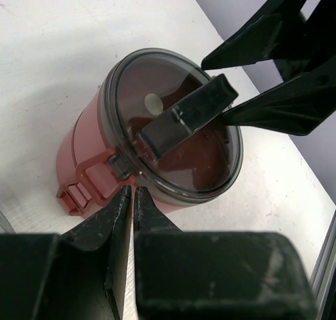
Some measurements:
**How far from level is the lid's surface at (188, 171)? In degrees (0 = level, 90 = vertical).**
2°

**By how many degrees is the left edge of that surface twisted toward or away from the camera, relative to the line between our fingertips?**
31° toward

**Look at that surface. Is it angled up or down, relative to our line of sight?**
Up

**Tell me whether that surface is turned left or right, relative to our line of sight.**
Right

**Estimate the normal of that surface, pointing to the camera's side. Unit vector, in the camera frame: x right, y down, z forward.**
[0.58, -0.36, -0.73]

